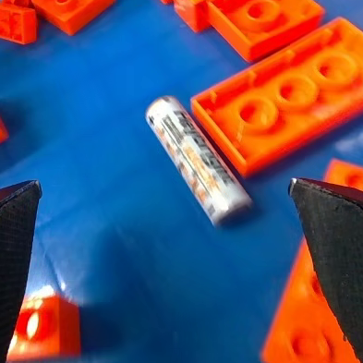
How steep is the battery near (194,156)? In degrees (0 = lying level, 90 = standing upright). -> 3°
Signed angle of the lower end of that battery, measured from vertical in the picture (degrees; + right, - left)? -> 34
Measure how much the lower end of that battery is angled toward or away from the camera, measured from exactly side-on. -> 25° toward
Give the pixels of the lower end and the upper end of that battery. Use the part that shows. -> (234,215) and (156,99)
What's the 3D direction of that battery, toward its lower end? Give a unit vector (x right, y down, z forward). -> (0.48, 0.79, -0.37)
